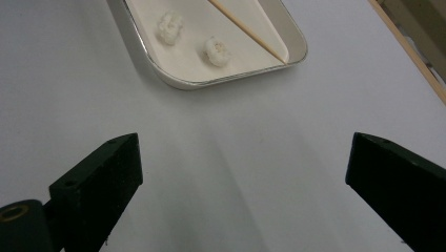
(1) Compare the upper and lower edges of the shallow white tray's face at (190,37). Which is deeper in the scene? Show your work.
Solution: Normal (right, down, forward): (0.37, -0.39, -0.84)
Result: the upper edge
